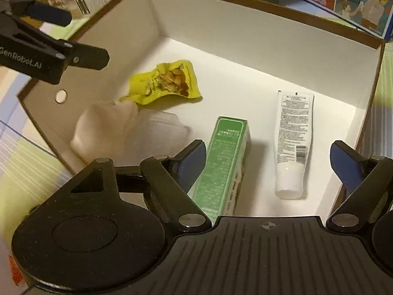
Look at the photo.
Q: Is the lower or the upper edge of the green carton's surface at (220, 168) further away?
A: upper
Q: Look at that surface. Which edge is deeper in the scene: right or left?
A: left
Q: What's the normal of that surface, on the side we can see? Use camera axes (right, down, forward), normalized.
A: x=-0.27, y=-0.42, z=-0.87
